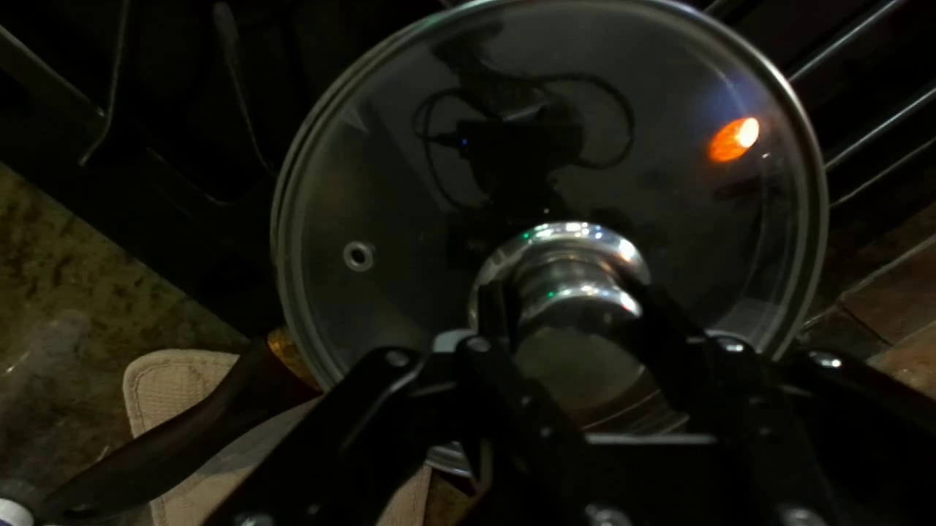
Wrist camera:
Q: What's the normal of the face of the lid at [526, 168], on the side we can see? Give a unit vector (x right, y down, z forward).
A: (0.05, 0.39, -0.92)
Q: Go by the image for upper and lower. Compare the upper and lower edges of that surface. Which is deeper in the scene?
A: lower
